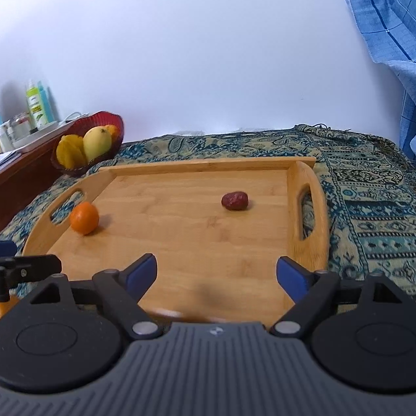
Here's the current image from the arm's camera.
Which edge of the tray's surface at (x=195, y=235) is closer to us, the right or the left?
right
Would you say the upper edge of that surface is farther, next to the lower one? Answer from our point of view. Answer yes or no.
yes
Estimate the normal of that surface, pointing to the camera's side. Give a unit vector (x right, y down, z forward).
(-0.19, -0.80, -0.58)
